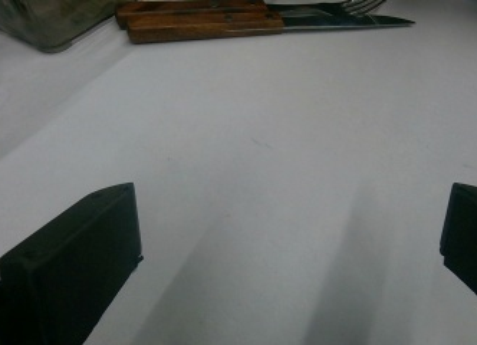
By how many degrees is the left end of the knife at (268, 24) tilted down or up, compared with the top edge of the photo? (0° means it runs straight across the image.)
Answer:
down by 1 deg
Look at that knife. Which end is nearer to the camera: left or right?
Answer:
the left end
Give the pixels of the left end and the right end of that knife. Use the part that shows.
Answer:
(127, 28) and (413, 22)
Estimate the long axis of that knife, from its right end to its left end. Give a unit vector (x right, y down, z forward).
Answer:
[-0.96, 0.16, -0.21]
